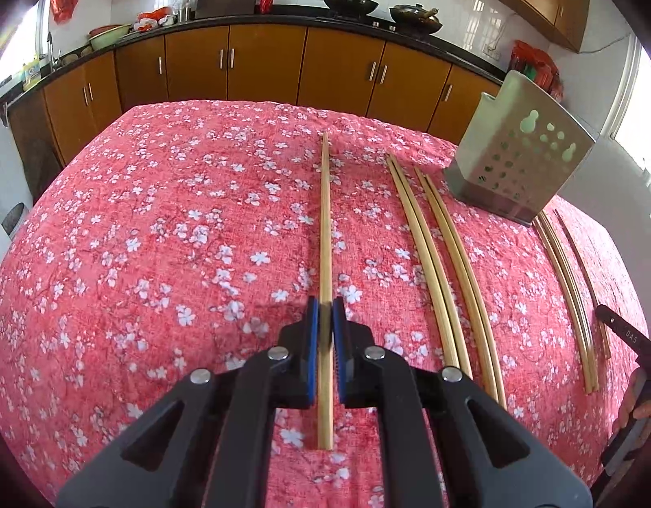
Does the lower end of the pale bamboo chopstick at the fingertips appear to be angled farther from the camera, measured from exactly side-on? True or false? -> False
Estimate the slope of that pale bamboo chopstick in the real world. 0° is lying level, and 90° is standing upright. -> 0 degrees
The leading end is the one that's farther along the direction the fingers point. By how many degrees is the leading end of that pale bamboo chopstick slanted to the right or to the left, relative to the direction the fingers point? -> 0 degrees
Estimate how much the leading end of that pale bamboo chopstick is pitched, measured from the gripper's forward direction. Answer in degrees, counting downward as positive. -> -36
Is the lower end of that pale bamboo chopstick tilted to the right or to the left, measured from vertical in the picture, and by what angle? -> 0 degrees
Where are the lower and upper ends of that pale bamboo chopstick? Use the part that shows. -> <325, 449> and <325, 131>
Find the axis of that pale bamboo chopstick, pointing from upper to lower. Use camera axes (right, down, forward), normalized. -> x=0.00, y=0.80, z=-0.59
